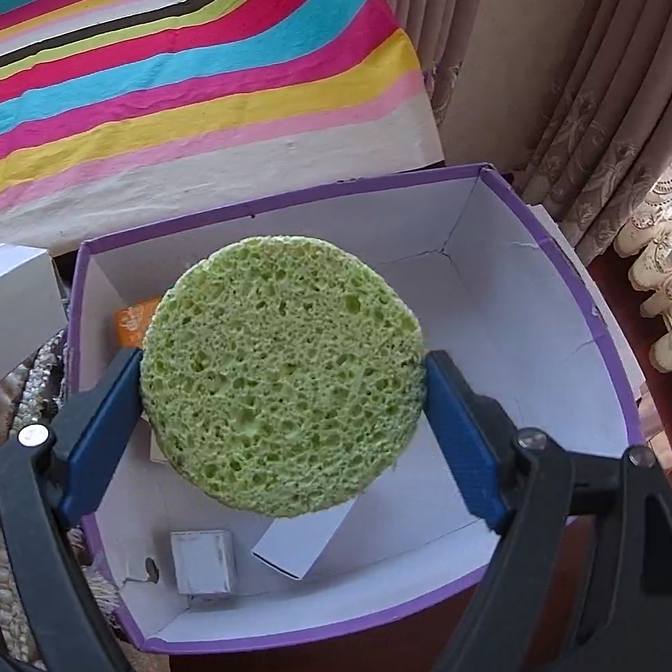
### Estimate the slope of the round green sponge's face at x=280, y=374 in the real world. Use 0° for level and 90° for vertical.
16 deg

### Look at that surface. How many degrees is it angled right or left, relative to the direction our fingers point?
2 deg right

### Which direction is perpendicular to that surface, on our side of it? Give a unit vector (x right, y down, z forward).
x=0.14, y=-0.13, z=-0.98

